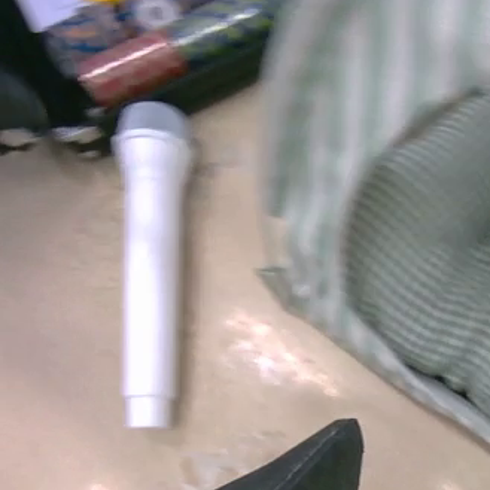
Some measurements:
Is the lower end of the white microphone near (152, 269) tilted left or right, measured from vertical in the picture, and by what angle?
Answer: 0°
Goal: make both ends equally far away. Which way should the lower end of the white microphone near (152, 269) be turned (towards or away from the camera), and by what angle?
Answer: Turn it 21° away from the camera
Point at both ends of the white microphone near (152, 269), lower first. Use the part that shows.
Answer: (151, 427) and (154, 102)
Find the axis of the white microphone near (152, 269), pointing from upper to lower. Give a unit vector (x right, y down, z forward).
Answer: (-0.01, 0.92, -0.38)
